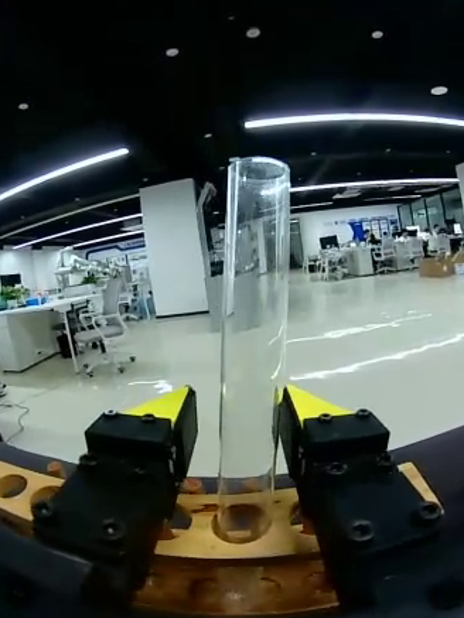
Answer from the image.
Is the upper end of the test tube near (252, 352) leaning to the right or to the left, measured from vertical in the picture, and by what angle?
2 degrees to the right
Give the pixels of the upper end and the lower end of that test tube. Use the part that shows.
(259, 157) and (242, 543)
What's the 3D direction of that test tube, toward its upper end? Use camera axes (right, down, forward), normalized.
x=0.04, y=-1.00, z=-0.04
